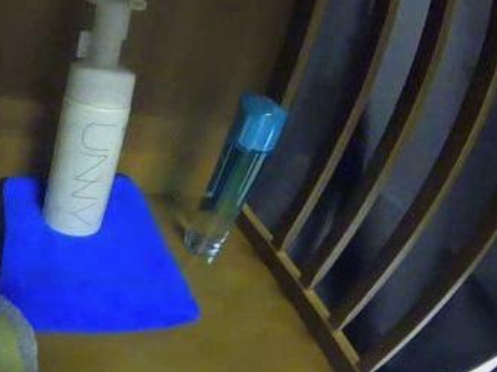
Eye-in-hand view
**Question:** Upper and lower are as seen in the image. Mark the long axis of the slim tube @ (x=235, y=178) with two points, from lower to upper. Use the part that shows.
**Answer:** (x=195, y=256) and (x=268, y=98)

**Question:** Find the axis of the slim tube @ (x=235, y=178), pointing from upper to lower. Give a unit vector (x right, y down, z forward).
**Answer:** (-0.37, 0.82, 0.44)

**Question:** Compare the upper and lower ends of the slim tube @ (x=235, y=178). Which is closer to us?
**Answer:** The upper end

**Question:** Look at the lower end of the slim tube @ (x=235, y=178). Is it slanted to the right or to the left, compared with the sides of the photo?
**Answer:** To the left

